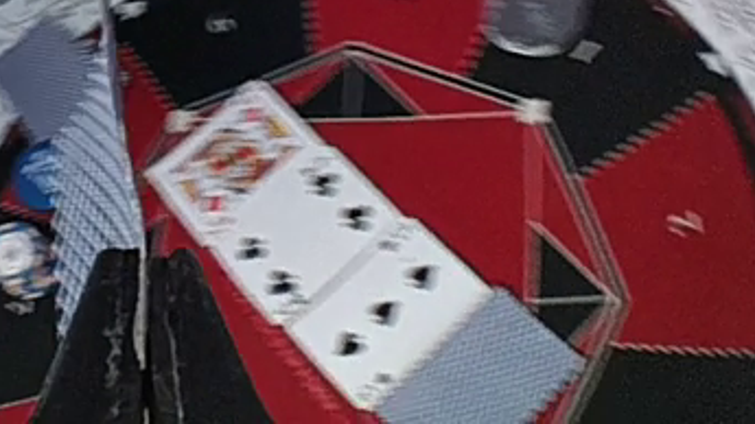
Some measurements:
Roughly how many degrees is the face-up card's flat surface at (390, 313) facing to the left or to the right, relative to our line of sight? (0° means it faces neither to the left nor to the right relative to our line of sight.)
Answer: to the left by 7 deg
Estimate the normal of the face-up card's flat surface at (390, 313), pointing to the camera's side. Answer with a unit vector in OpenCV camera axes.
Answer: [-0.15, -0.21, -0.97]
